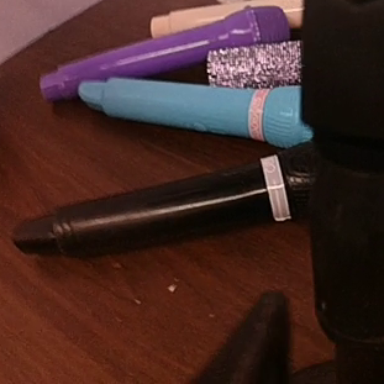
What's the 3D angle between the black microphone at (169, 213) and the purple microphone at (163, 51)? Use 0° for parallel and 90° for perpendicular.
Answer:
2°
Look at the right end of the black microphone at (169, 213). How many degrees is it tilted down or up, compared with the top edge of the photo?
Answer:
Up by 12°
